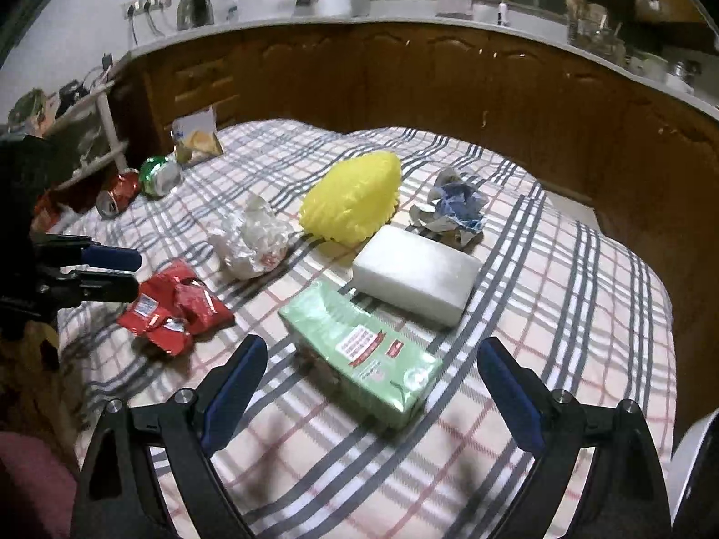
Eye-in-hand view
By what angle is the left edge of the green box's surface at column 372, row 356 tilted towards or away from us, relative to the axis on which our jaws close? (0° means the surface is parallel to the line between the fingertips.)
7° away
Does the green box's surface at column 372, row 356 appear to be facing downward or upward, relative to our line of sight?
Up
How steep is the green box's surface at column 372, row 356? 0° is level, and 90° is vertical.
5°
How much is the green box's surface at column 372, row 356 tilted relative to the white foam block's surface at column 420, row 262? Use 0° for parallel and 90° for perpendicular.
7°
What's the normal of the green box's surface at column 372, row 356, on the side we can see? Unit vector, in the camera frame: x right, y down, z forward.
(-0.14, -0.66, -0.74)
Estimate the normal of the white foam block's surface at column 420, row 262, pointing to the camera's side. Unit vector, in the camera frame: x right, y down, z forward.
(-0.05, -0.61, -0.79)
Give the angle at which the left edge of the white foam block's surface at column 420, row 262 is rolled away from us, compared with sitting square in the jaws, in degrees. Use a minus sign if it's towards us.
1
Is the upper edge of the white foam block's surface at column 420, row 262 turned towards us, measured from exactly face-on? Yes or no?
No
